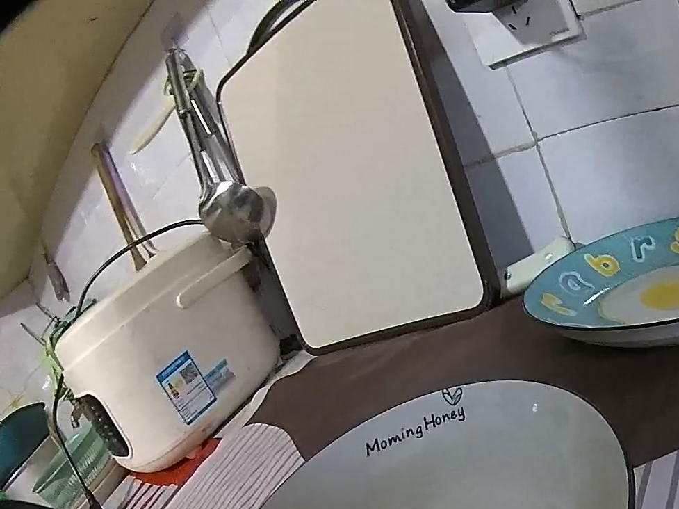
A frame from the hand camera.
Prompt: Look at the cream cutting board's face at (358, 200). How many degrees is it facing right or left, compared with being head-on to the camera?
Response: left by 43°

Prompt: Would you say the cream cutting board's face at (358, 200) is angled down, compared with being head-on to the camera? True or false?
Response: true

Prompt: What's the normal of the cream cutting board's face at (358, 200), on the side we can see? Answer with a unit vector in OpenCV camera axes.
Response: [-0.69, 0.26, -0.68]

